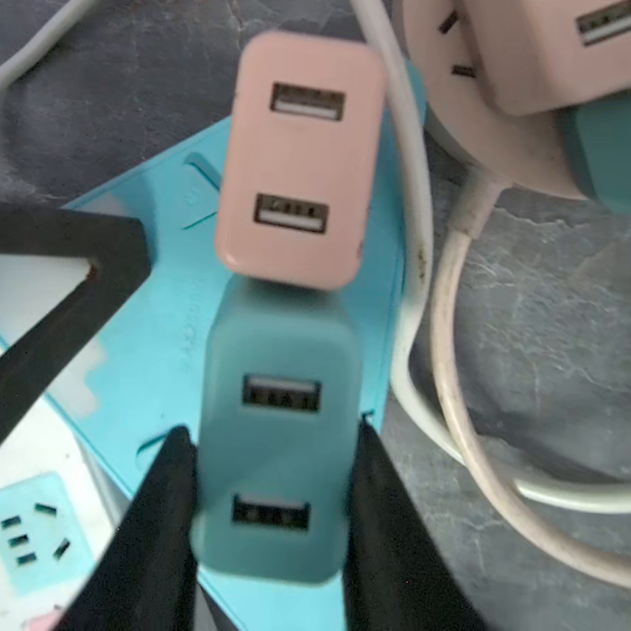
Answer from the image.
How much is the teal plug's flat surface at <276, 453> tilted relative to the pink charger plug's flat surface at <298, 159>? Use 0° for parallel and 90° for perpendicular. 2°
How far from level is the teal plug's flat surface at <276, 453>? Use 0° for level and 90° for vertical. 5°
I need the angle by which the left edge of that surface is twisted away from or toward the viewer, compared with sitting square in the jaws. away by 4°
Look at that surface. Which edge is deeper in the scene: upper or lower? lower
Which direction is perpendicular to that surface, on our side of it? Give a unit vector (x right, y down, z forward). [0.04, 0.29, -0.96]
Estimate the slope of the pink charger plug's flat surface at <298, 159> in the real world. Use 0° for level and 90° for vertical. 5°
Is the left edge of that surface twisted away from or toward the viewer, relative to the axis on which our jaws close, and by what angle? away by 3°
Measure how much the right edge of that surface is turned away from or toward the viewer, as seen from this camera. away by 2°
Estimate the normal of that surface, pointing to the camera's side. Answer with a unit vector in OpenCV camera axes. [0.06, 0.31, -0.95]
